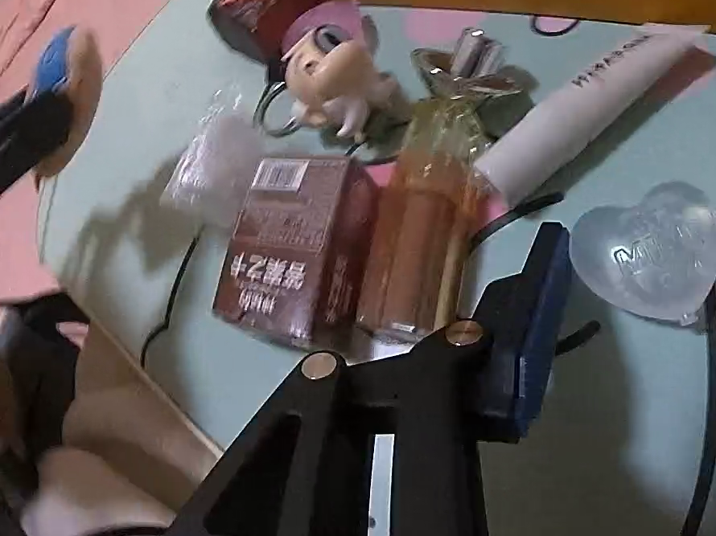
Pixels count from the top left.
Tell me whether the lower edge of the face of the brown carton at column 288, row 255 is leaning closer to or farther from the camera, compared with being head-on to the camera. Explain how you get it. Normal (right, down, forward): x=-0.46, y=-0.34, z=-0.82
Result: Closer.
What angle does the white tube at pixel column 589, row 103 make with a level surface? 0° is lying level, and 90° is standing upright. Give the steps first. Ends: right column 691, row 19; left column 489, row 188
Axis, left to right (right, down, forward): x=0.75, y=-0.65, z=-0.14
Up: x=-0.49, y=-0.35, z=-0.80
Result: 2°.
